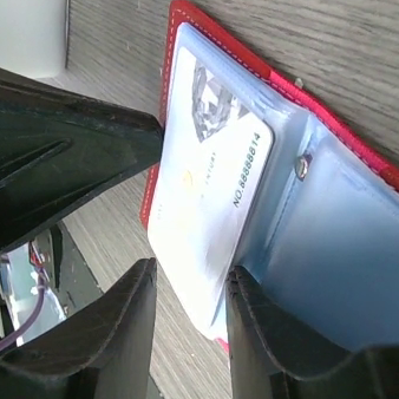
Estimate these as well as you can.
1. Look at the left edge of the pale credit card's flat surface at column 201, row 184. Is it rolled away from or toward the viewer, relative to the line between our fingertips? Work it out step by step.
Normal (right, down, forward): (-0.88, 0.15, -0.46)
Line between the fingertips: (1.00, 0.01, 0.01)
Result: Away from the viewer
